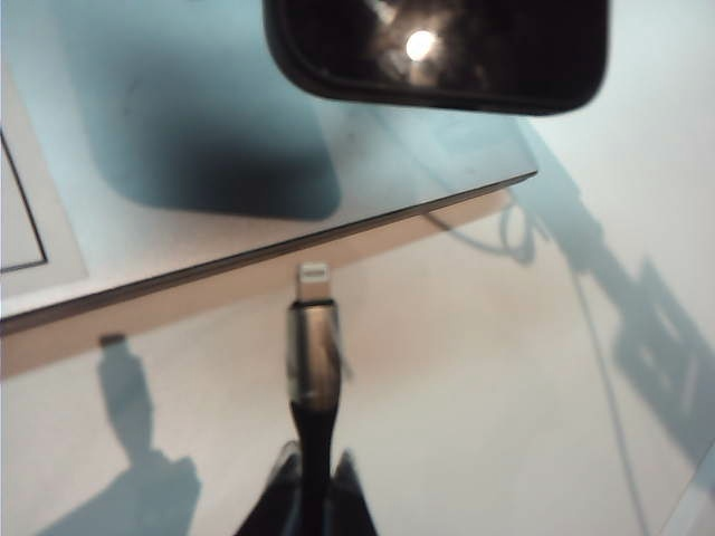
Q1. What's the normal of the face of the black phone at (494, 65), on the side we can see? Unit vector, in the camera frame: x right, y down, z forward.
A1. [0.30, 0.15, -0.94]

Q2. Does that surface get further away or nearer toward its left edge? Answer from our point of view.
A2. Nearer

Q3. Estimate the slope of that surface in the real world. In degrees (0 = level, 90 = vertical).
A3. 33 degrees

